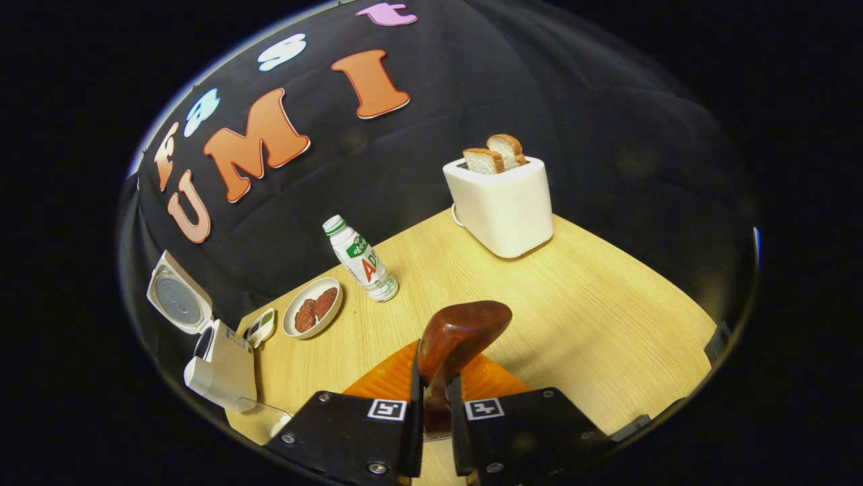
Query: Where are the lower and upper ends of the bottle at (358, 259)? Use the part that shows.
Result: (390, 298) and (329, 218)
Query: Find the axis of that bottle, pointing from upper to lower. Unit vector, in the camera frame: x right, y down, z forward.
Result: x=0.41, y=0.82, z=0.40
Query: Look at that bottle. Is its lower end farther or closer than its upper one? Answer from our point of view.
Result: farther
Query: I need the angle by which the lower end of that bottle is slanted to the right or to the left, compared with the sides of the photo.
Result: 37° right
